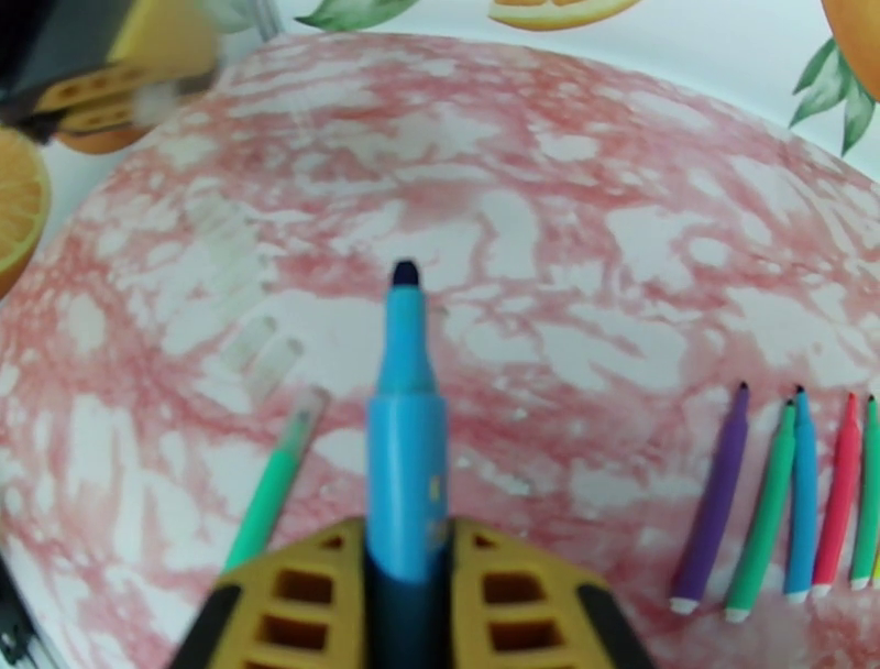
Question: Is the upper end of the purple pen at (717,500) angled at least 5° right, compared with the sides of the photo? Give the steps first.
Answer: Ends: upper (743,382); lower (676,613)
Result: yes

